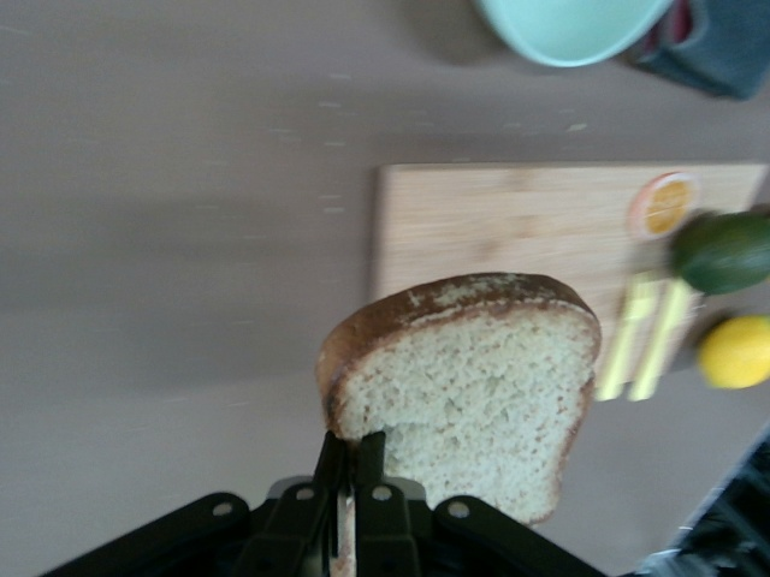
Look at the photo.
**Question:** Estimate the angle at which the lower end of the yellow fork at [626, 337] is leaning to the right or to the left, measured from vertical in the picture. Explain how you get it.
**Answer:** Ends: lower [604, 402]; upper [648, 271]
Result: To the left by 19 degrees

